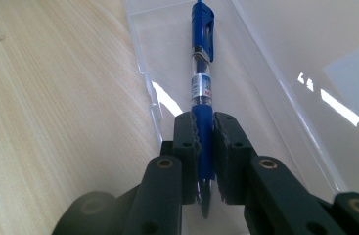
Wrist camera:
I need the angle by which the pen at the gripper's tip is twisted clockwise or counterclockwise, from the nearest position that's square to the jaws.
0°.
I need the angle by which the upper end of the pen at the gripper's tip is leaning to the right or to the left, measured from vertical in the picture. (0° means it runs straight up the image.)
2° left.
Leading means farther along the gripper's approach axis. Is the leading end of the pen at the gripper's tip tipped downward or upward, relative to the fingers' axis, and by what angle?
50° up.
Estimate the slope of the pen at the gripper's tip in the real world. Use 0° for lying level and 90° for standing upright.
2°.
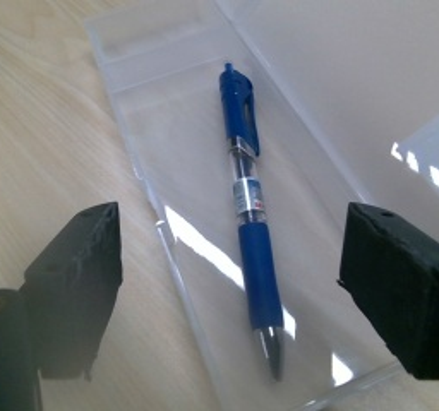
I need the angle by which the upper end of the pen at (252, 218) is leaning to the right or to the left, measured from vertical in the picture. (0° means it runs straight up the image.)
7° left.
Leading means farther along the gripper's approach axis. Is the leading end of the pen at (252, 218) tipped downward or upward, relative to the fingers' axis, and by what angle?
43° up.
